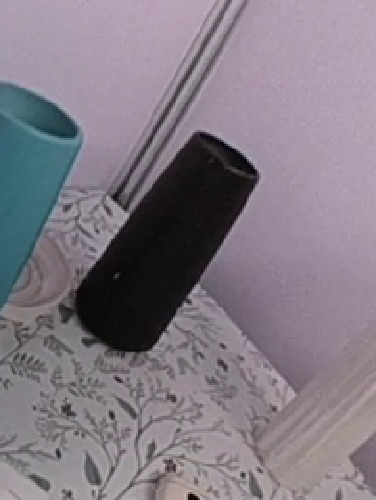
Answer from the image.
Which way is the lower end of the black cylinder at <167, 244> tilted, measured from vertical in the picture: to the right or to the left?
to the left

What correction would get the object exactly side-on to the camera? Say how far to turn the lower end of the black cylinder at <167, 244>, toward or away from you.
turn it 21° toward me

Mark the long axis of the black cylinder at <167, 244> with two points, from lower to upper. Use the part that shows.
<100, 340> and <231, 147>

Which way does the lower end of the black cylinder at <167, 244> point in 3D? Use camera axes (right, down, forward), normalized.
(-0.55, 0.76, 0.34)

